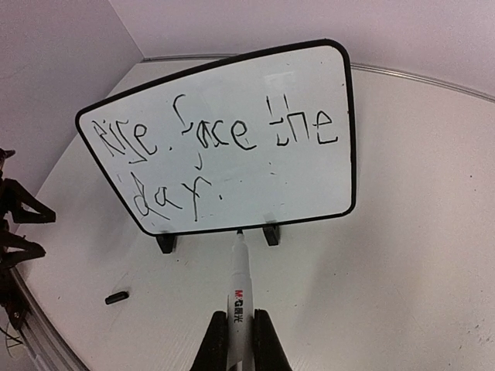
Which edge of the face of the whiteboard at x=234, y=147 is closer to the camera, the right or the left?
right
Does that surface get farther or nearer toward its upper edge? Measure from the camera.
nearer
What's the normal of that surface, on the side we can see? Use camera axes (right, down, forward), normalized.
[-0.10, 0.67, -0.74]
